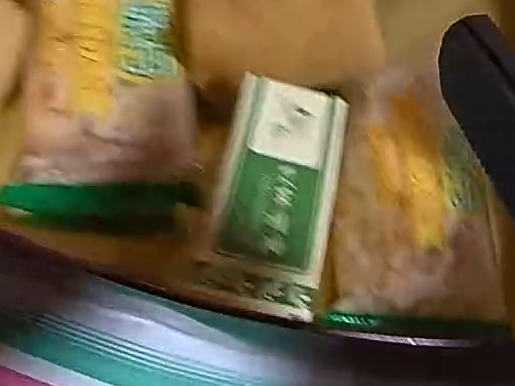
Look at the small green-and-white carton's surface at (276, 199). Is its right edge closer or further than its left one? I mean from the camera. further
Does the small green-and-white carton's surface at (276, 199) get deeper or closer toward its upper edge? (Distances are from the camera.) deeper
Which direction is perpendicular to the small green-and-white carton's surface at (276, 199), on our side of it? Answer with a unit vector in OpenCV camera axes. x=0.26, y=-0.39, z=-0.88
